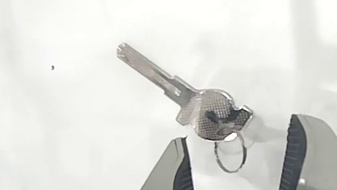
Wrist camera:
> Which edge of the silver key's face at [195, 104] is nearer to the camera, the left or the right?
the right edge
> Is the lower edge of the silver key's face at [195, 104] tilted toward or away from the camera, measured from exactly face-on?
away from the camera
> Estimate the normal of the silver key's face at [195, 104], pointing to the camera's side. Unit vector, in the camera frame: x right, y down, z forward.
[-0.44, 0.31, -0.84]
